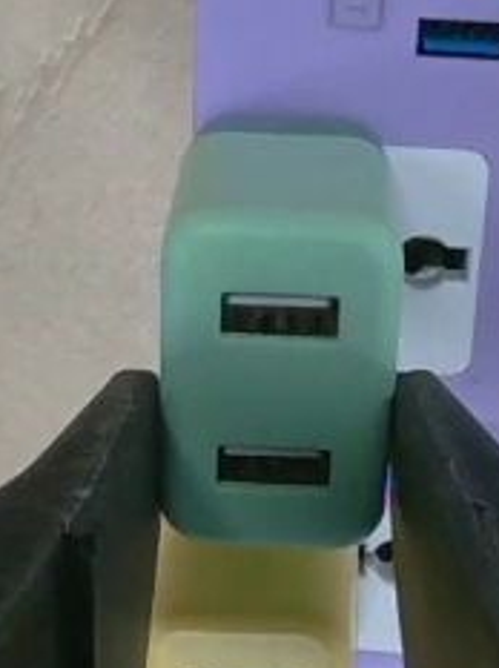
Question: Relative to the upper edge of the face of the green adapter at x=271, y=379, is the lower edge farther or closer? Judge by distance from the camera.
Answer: Farther.

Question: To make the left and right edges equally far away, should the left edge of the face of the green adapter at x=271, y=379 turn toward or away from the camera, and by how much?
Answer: Turn it toward the camera by 1°.

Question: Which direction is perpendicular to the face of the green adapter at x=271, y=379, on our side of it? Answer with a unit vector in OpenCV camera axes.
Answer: [-0.03, 0.35, -0.94]

